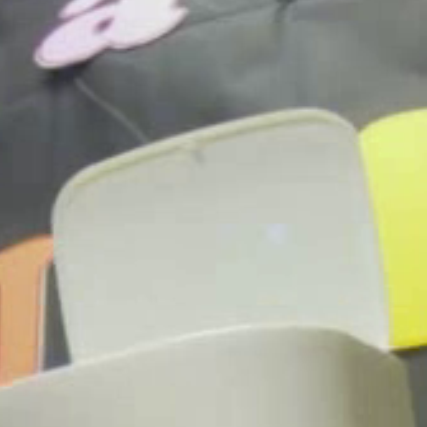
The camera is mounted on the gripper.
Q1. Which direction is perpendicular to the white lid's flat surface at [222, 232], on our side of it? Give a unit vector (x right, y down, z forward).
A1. [-0.42, -0.29, -0.86]

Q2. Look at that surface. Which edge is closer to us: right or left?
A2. right

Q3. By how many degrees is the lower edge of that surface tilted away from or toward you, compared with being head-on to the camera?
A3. toward by 17°

